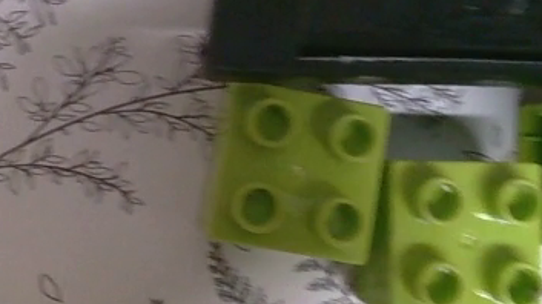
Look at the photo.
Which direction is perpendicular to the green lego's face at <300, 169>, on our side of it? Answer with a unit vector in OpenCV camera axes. [0.24, -0.04, -0.97]
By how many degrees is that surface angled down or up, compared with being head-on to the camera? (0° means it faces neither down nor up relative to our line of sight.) 0 deg.
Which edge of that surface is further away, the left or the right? The right edge.
